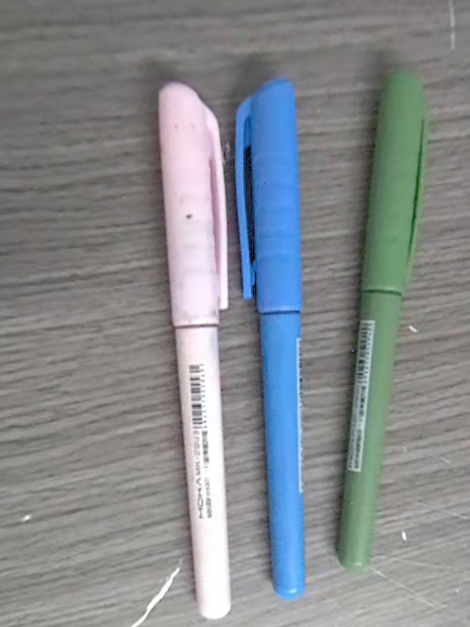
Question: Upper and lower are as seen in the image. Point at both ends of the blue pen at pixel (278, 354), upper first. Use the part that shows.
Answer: (262, 80) and (292, 599)

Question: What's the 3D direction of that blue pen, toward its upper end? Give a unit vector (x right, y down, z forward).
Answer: (-0.07, -1.00, 0.05)

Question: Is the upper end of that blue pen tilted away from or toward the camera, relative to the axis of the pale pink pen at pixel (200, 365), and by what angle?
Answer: 1 degree away

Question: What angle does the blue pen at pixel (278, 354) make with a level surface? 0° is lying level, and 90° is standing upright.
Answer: 1 degree

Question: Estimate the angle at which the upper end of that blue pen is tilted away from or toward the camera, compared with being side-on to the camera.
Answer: 0 degrees

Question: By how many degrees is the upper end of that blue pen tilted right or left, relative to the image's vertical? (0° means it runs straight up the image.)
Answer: 3 degrees left

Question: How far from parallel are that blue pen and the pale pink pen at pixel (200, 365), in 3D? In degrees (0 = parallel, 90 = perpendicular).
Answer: 2 degrees

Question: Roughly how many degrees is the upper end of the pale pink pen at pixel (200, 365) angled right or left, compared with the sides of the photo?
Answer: 2 degrees left

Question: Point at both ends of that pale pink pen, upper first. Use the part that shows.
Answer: (189, 83) and (210, 618)

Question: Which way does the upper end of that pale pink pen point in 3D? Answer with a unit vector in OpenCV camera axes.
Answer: (-0.03, -1.00, 0.03)

